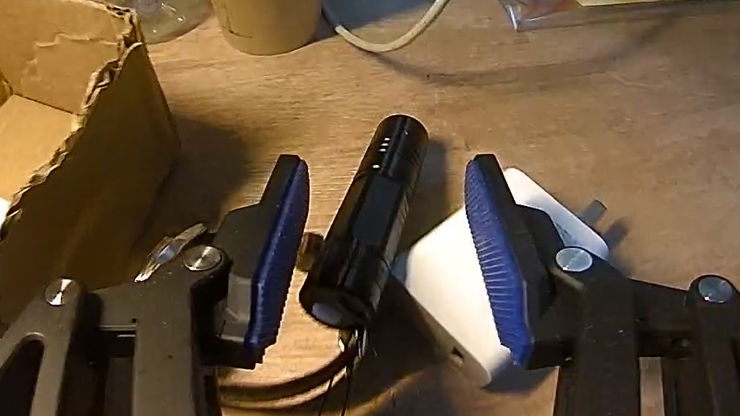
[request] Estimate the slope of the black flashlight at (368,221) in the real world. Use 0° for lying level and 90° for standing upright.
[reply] 18°.
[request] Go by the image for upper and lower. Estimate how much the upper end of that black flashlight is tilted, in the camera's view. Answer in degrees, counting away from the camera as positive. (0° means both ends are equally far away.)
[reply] 47
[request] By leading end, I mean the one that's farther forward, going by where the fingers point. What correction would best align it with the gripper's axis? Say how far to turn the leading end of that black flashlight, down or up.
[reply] Turn it 8° down.
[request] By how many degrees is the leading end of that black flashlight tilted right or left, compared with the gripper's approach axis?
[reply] 13° right.
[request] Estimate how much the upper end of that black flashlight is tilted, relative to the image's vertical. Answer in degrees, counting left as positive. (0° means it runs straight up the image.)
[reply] -21
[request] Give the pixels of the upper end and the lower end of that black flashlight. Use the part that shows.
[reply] (407,116) and (328,326)
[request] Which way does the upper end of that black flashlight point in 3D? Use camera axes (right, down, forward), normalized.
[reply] [0.25, -0.66, 0.71]
